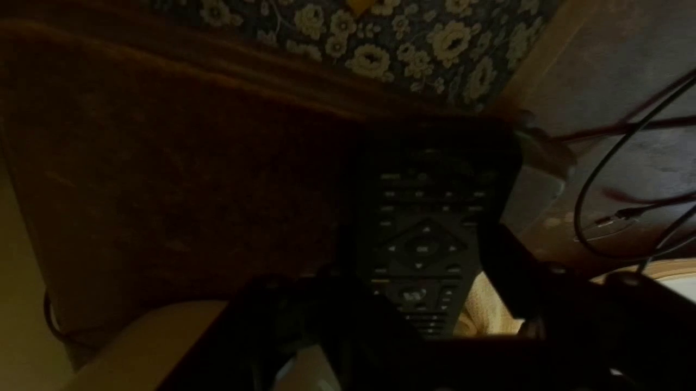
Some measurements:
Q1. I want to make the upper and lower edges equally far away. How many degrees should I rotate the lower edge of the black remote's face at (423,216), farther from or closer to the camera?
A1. turn it 44 degrees closer to the camera

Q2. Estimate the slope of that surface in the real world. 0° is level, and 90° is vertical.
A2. 6 degrees

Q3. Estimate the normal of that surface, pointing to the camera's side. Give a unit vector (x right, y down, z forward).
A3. [0.04, 0.65, -0.76]

